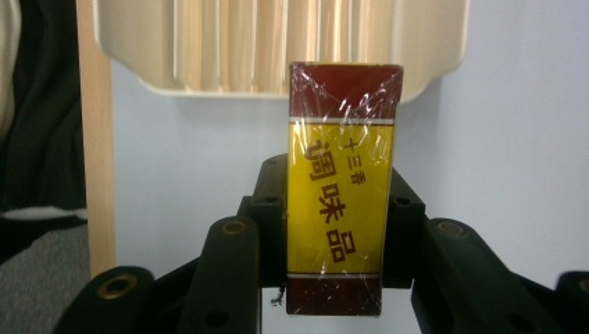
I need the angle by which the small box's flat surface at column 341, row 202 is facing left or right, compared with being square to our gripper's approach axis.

Left by 2 degrees

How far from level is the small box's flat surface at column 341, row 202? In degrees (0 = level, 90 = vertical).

7 degrees

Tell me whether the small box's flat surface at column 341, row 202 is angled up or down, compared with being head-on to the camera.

Down

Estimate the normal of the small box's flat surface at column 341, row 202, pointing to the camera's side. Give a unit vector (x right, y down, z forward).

[-0.03, 0.14, -0.99]

